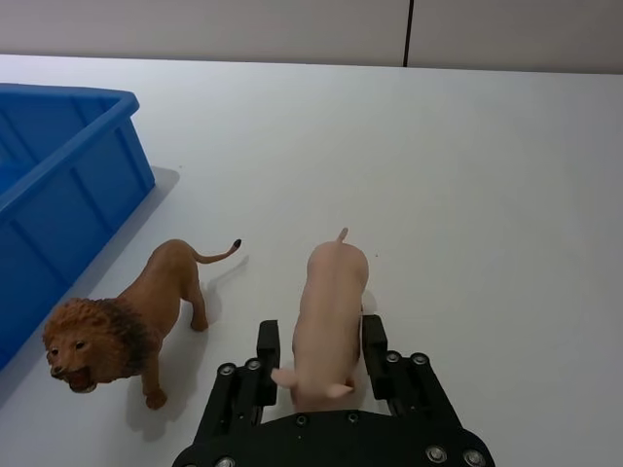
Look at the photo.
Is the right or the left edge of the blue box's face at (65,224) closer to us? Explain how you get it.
Normal (right, down, forward): x=0.97, y=0.20, z=-0.15
Result: left

